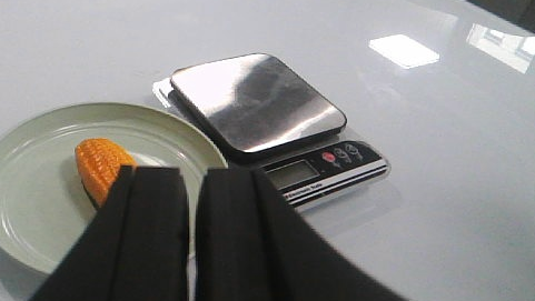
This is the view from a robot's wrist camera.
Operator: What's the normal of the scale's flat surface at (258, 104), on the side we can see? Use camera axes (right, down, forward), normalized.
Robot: [0.21, -0.75, -0.62]
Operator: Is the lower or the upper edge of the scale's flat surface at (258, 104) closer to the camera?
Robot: the lower edge
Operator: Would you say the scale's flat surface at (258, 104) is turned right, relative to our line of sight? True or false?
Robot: true
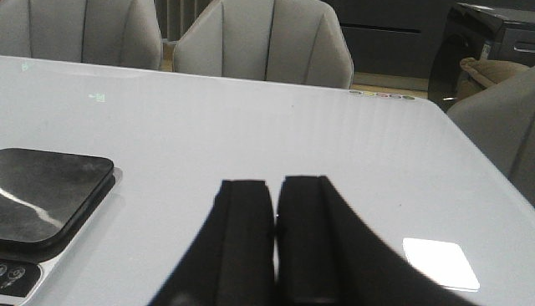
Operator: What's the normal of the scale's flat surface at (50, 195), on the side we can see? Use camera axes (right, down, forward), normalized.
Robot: [0.09, -0.88, -0.47]
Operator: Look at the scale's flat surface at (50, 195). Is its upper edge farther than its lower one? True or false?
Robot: true
